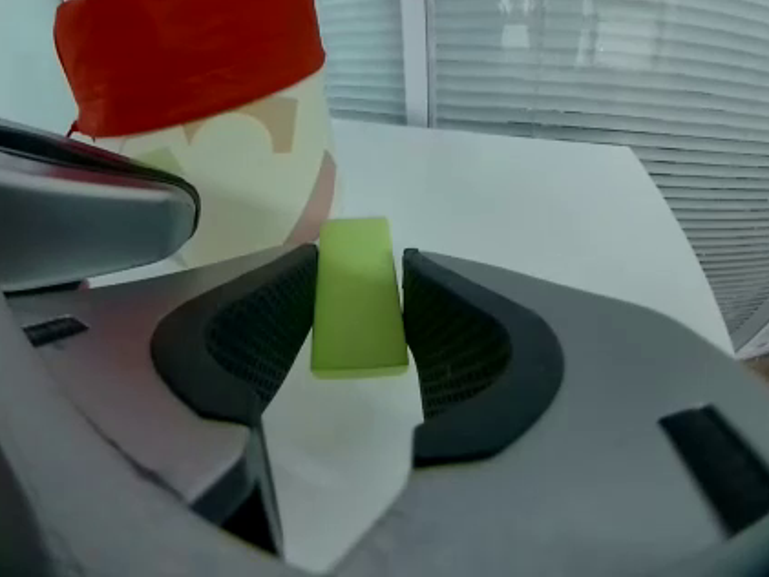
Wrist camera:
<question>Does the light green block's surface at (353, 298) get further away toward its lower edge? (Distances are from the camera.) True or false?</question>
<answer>false</answer>
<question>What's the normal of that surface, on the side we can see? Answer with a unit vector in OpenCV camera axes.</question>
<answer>[0.07, -0.50, -0.86]</answer>
